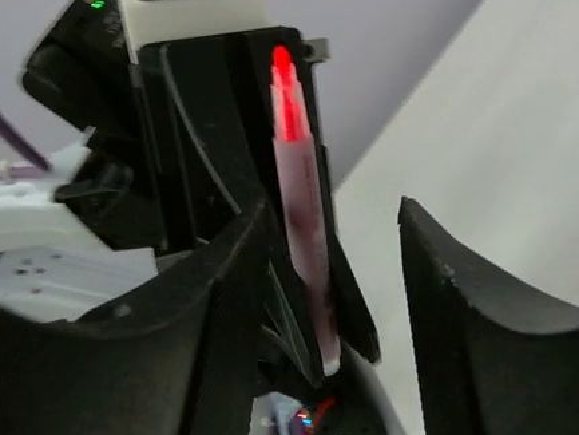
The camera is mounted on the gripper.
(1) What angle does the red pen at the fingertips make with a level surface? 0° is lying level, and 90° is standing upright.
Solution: 45°
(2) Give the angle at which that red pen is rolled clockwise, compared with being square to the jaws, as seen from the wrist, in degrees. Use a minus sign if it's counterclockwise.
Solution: -10
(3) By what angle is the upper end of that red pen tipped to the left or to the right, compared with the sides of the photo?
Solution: To the left by 9°
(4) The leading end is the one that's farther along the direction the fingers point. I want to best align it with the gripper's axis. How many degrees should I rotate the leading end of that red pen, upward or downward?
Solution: Turn it downward by 51°
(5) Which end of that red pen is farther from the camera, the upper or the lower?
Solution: The lower end
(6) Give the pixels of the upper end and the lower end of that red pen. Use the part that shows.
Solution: (277, 46) and (331, 375)
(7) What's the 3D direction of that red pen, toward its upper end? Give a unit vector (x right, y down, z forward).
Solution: [-0.17, -0.94, -0.31]
